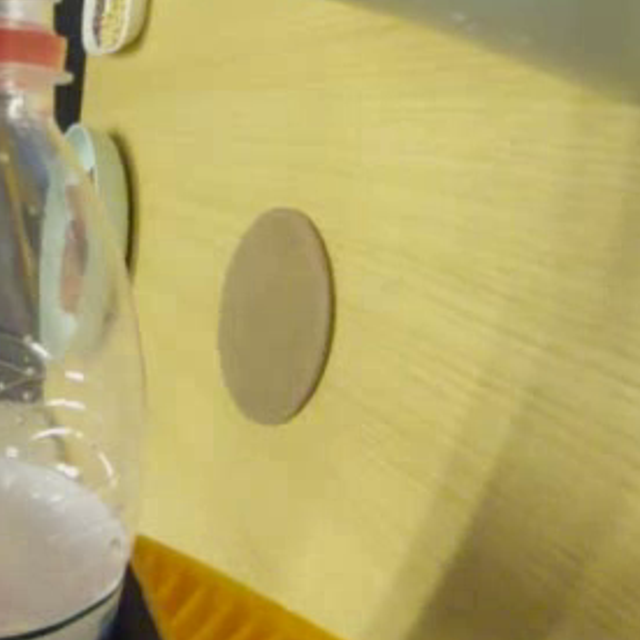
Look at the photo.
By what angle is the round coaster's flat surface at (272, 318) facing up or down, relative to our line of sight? 4 deg up
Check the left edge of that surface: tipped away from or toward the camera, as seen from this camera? away from the camera
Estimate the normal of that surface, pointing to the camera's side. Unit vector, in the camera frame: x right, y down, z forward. [-0.83, -0.03, -0.55]
